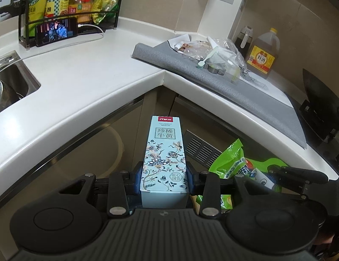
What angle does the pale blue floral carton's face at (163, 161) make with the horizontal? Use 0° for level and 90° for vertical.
18 deg.
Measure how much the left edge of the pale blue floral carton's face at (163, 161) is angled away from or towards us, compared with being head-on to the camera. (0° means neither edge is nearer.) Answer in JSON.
{"direction": "towards", "degrees": 2}
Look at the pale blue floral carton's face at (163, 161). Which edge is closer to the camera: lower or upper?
The lower edge.
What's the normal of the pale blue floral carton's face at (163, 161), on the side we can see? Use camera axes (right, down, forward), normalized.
[0.04, -0.85, -0.52]
